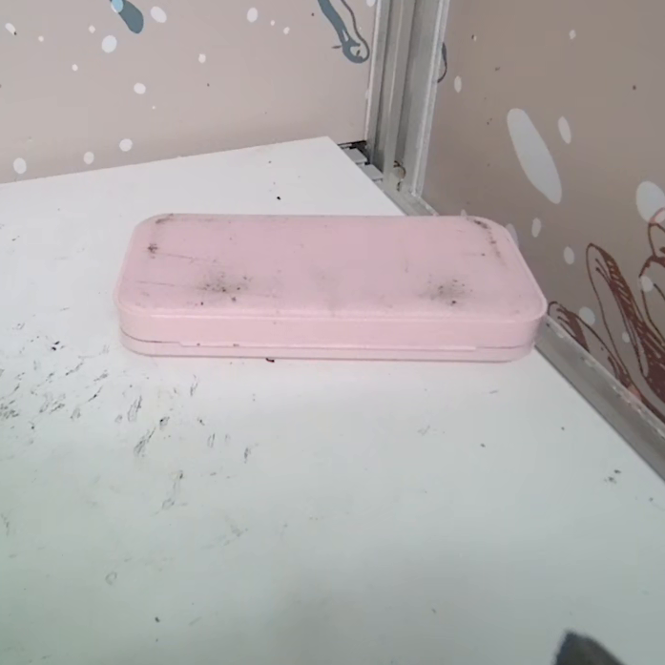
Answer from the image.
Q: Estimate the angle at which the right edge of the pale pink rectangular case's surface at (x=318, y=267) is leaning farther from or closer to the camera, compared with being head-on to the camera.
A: 6 deg farther from the camera.
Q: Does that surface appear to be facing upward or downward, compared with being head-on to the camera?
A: Upward.
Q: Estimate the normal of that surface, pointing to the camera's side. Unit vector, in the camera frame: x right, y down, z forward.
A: x=0.08, y=-0.76, z=-0.65
